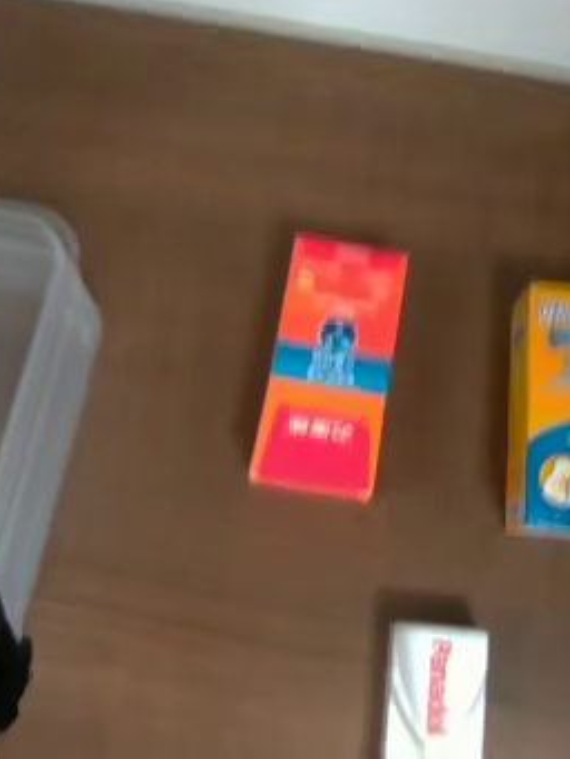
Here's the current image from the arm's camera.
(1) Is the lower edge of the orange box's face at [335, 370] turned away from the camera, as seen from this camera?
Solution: nope
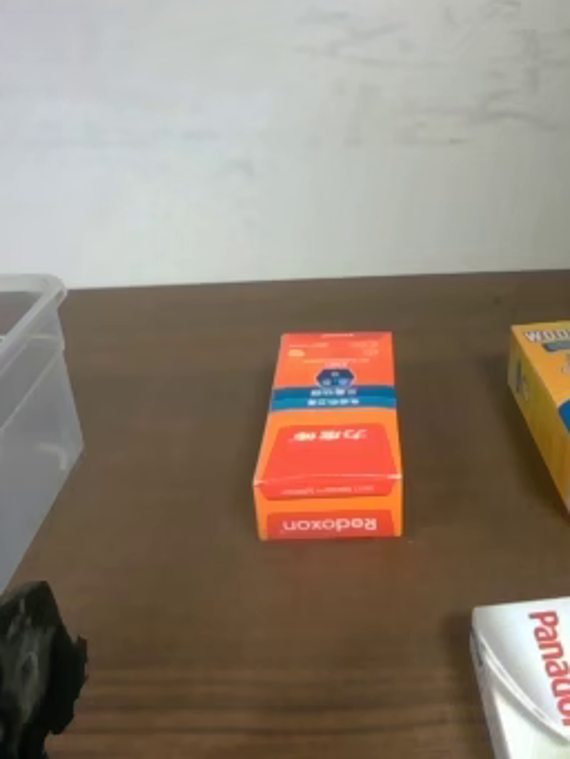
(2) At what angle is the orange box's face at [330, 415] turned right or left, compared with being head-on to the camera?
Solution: 6° left
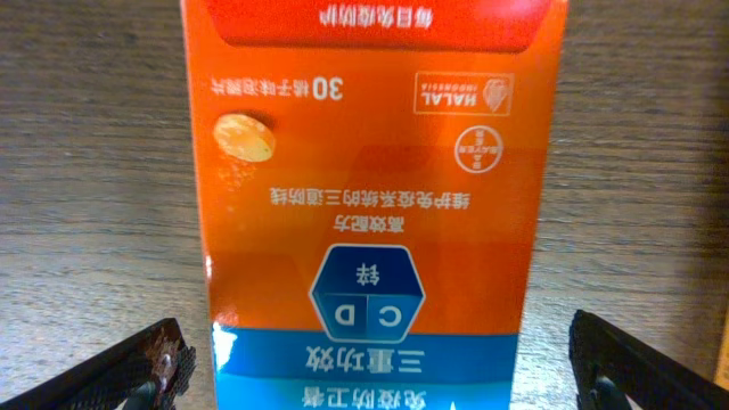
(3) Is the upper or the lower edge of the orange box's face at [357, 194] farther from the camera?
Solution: lower
